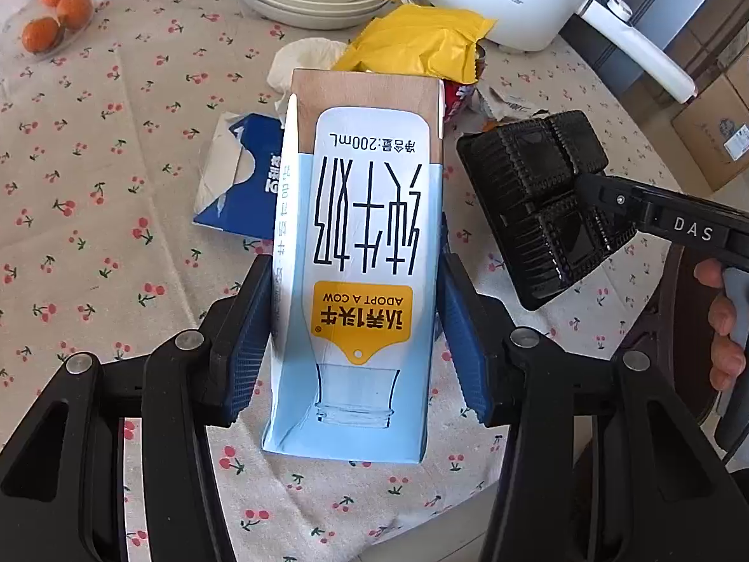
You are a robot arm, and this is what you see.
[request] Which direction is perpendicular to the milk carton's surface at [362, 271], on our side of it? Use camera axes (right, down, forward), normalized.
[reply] (0.05, 0.03, -1.00)
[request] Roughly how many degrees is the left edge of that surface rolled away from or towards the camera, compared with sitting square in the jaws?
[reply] 0 deg
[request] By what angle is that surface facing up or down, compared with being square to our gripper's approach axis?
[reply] 31 deg up
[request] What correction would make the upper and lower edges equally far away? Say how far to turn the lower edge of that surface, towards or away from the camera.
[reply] 0 deg
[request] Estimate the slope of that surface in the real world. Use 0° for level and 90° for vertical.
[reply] 22 deg
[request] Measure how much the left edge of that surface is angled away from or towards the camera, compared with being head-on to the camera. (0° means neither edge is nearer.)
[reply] 1 deg towards the camera
